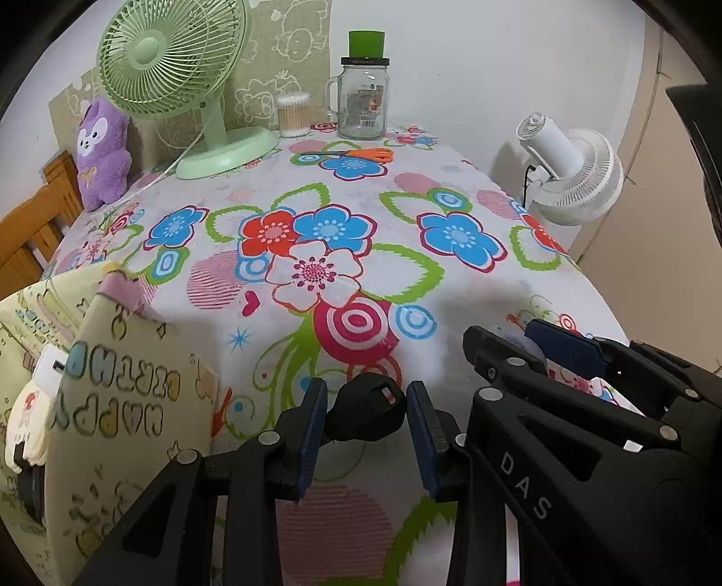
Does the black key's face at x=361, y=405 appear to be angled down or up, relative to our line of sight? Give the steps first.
Normal (right, down, forward): (-0.03, -0.68, -0.73)
Result: Up.
